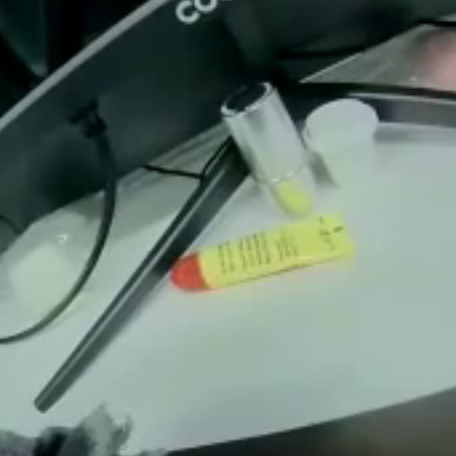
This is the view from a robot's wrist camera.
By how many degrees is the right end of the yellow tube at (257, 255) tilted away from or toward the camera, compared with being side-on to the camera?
1 deg toward
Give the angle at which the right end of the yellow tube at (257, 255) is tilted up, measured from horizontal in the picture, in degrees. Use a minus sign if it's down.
14
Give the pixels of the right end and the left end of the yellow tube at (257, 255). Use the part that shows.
(349, 232) and (170, 278)
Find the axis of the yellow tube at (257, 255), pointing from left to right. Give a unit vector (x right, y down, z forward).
(0.96, -0.28, -0.06)
